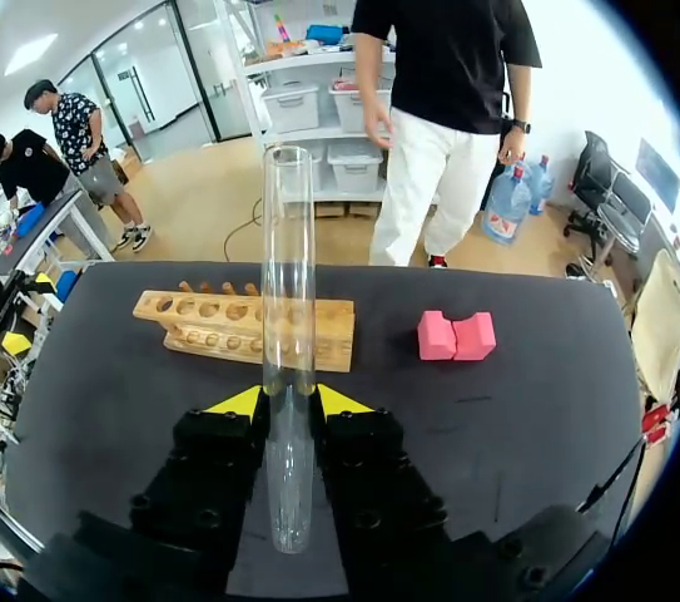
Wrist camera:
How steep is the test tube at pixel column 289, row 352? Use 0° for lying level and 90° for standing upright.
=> 26°.
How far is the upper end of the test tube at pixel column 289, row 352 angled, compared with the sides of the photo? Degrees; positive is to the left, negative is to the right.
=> 0
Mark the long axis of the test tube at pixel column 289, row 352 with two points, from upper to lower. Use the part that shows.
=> column 289, row 146 and column 292, row 553
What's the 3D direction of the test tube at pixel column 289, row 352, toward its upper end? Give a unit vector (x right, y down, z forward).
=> x=-0.04, y=-0.99, z=0.17
